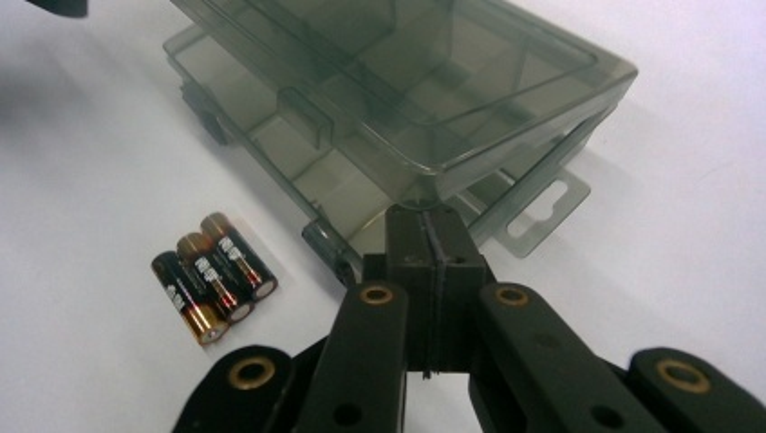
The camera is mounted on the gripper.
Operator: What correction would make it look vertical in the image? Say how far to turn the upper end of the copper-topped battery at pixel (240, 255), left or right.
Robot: turn it right by 39 degrees
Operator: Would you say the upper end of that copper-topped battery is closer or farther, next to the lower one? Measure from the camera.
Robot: farther
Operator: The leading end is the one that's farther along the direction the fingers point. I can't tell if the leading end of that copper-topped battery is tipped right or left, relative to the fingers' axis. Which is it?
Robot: left
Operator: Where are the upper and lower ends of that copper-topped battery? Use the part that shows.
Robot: (208, 216) and (270, 292)
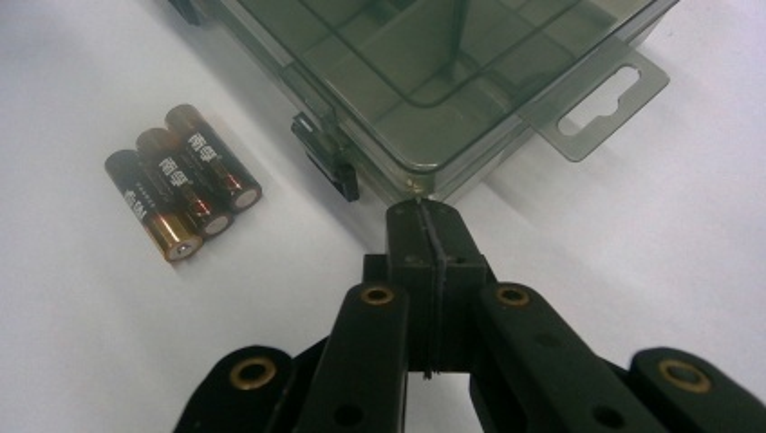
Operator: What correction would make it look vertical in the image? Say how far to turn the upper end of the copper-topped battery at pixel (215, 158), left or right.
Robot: turn it right by 39 degrees
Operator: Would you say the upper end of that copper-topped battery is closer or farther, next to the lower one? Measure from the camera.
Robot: farther
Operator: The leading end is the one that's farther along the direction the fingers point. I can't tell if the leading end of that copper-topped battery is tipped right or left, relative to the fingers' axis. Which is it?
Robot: left
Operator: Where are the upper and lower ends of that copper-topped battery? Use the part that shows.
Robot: (174, 108) and (253, 204)
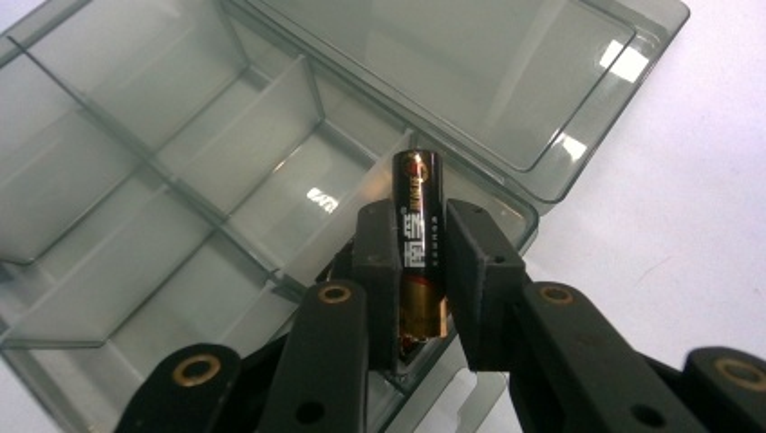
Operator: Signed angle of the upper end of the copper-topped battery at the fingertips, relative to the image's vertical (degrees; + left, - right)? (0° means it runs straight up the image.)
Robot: 2
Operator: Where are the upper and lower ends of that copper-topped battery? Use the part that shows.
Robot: (417, 150) and (425, 340)
